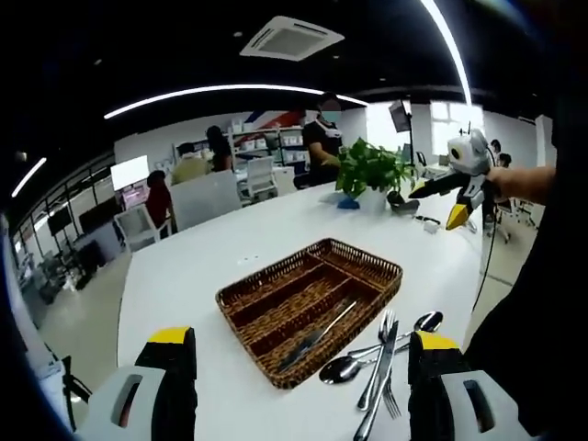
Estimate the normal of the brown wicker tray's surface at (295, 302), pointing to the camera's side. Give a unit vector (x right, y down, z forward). (-0.12, -0.92, -0.36)
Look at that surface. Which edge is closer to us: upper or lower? the lower edge
